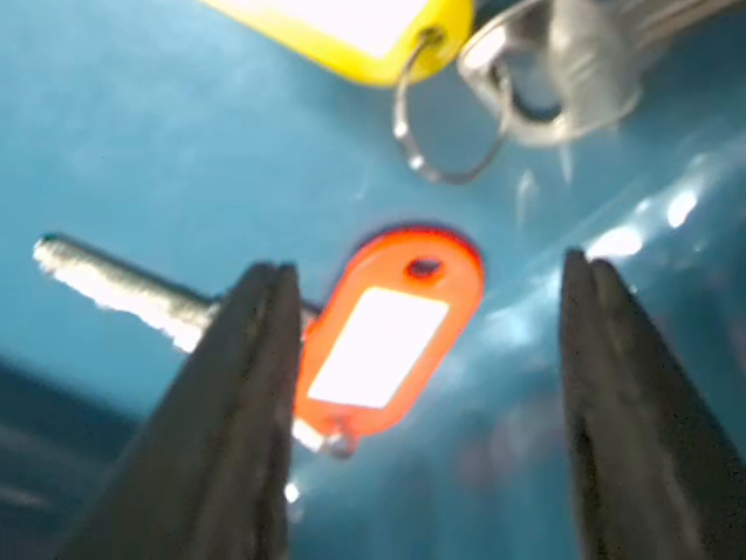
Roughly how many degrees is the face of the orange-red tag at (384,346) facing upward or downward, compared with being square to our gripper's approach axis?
down by 1°
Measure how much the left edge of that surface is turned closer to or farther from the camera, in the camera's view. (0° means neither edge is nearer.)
farther by 4°
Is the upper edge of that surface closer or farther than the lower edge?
closer
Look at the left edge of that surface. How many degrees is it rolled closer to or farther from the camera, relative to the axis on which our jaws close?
closer by 1°
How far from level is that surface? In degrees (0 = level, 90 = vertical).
1°
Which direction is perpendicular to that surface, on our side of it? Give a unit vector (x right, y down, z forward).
(-0.05, 0.81, -0.59)
